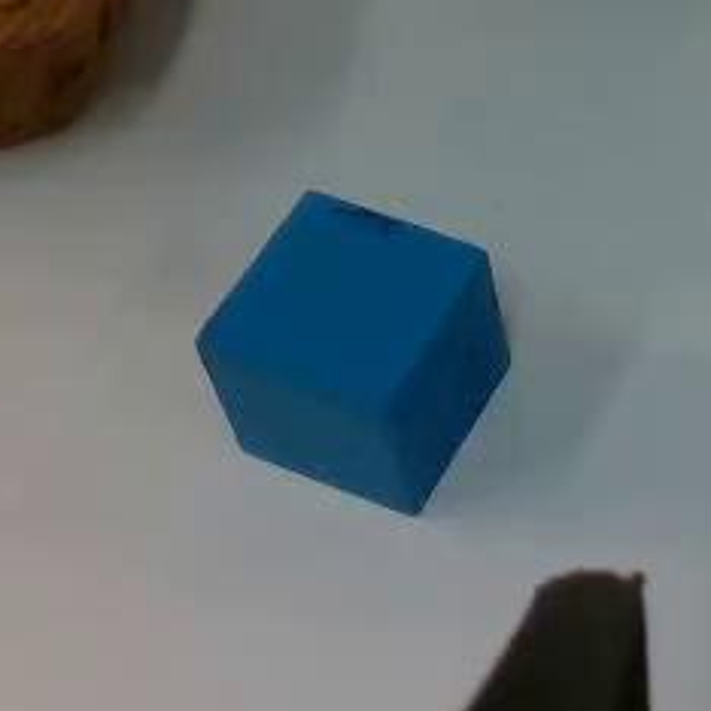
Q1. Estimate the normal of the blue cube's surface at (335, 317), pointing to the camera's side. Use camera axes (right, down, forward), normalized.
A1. x=-0.20, y=-0.56, z=-0.80

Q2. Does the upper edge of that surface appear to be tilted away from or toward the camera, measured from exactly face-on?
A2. Away

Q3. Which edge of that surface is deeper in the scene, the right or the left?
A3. Left

